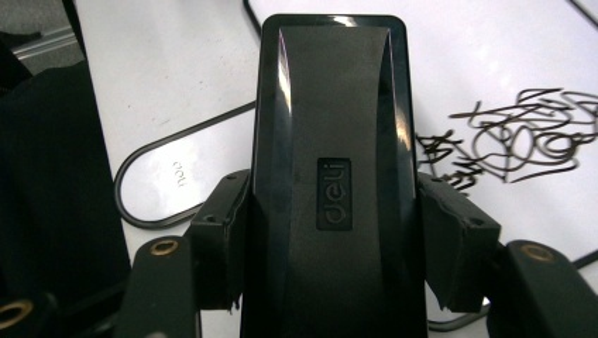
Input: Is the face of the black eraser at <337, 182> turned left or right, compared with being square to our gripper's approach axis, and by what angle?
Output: 4 degrees left
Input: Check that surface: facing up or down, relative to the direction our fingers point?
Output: up
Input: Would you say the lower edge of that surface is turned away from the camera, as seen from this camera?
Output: nope
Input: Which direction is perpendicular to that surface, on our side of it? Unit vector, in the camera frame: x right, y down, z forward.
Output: x=-0.05, y=-0.27, z=-0.96
